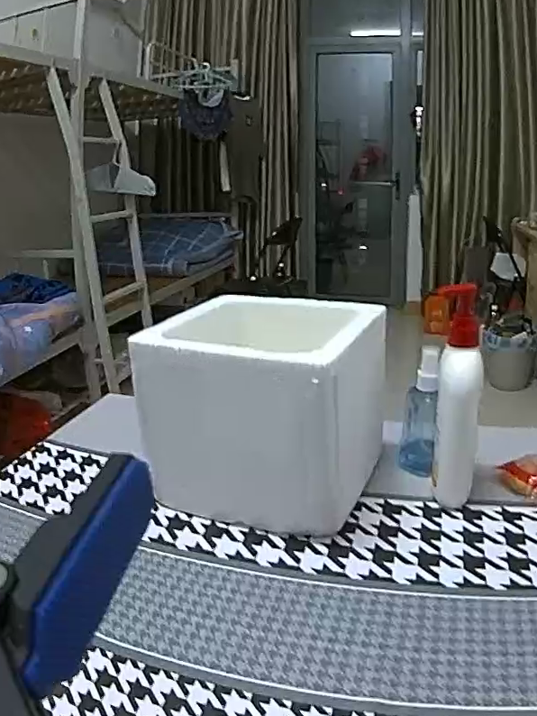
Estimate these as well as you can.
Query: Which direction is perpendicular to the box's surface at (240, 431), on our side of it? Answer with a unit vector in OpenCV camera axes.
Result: x=-0.40, y=0.34, z=-0.85
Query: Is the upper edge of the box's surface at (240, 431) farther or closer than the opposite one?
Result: Closer
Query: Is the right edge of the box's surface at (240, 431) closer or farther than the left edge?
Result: Closer
